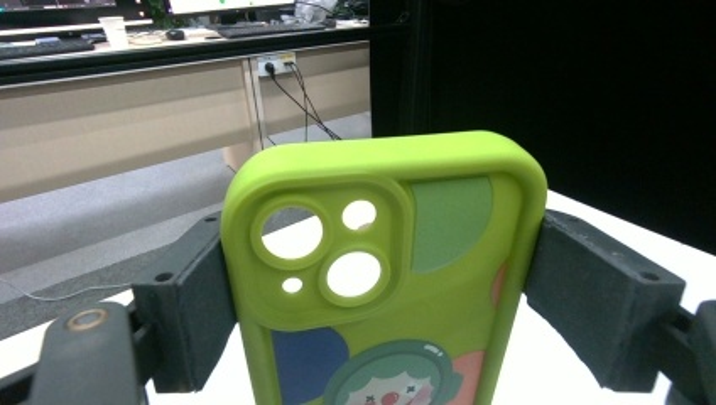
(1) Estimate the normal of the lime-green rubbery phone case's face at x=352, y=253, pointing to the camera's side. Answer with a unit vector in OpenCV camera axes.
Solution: x=0.18, y=0.39, z=-0.90
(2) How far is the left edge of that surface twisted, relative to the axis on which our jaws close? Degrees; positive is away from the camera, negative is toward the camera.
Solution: -10
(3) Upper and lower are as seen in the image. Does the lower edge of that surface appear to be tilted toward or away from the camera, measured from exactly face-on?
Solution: Away from the camera.
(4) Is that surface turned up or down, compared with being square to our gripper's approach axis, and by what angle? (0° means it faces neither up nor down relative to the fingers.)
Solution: 6 degrees down.
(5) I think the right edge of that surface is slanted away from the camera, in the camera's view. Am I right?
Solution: Yes.
